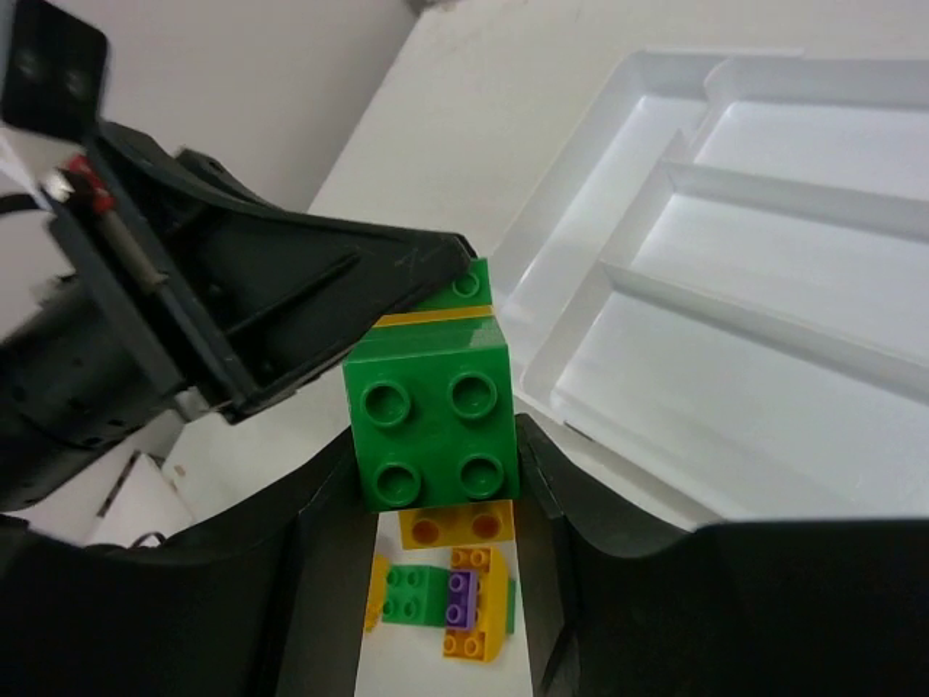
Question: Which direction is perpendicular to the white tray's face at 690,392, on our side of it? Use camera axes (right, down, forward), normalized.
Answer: x=-0.59, y=-0.40, z=-0.70

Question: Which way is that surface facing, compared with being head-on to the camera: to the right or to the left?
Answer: left

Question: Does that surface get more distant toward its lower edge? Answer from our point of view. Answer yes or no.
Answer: no

